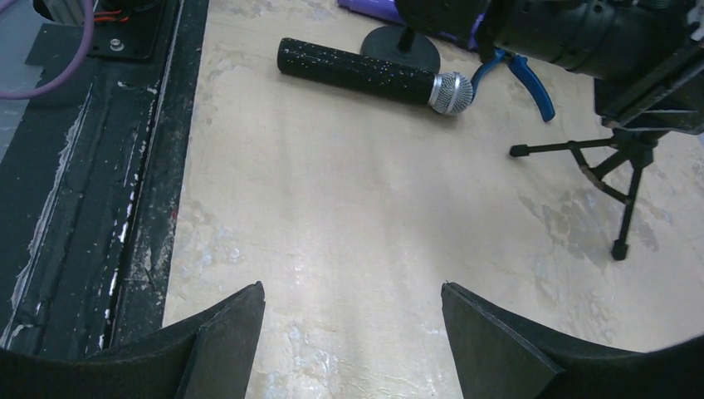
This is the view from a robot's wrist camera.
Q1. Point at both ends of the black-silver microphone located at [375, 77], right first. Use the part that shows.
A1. [471, 101] and [278, 53]

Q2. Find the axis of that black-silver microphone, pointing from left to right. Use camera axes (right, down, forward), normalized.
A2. x=0.97, y=0.23, z=0.02

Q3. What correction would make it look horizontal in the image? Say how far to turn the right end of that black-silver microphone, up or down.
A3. turn it up by 14°

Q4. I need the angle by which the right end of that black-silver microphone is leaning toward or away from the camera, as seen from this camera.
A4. 0°

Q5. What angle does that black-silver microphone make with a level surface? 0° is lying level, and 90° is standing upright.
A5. 2°

